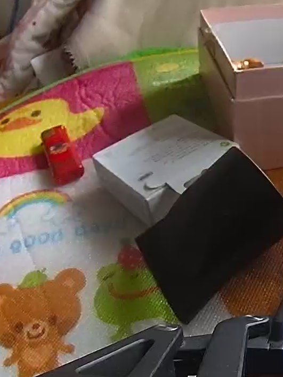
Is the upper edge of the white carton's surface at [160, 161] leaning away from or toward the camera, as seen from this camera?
away from the camera
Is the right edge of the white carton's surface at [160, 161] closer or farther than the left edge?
closer
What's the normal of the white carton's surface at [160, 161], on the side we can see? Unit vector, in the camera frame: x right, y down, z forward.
(-0.26, -0.79, -0.56)
